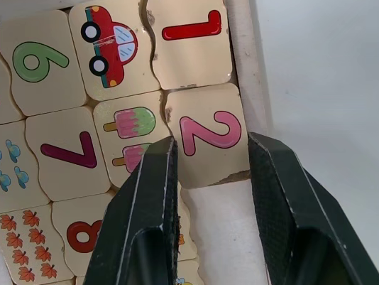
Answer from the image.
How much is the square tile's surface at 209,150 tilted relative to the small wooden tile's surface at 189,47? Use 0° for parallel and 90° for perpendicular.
1 degree
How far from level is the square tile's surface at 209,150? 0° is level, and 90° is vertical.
3 degrees
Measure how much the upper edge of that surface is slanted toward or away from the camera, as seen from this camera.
toward by 15 degrees
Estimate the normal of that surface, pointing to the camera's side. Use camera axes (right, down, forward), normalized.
[-0.03, 0.23, -0.97]
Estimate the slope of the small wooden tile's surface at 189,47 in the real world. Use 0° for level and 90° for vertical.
3 degrees
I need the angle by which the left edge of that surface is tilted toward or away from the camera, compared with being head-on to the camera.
away by 1 degree
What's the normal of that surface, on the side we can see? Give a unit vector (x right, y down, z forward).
[-0.02, 0.22, -0.98]
